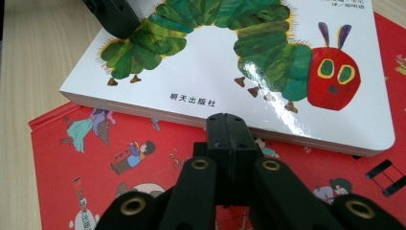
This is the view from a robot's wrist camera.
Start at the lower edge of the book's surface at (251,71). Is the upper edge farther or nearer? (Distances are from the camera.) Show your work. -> Normal (right, down, forward): [-0.09, -0.46, -0.88]
Result: farther
